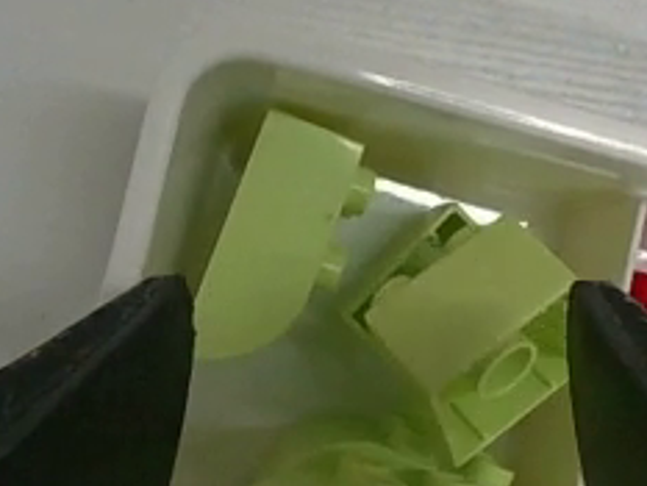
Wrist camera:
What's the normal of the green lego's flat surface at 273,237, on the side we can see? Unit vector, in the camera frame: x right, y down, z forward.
(0.05, -0.02, -1.00)
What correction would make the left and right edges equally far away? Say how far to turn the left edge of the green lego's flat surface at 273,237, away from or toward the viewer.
0 degrees.
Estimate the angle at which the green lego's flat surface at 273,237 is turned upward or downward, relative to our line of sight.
Up by 1 degree.
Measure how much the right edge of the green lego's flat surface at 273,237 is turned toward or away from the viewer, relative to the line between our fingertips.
Away by 9 degrees.
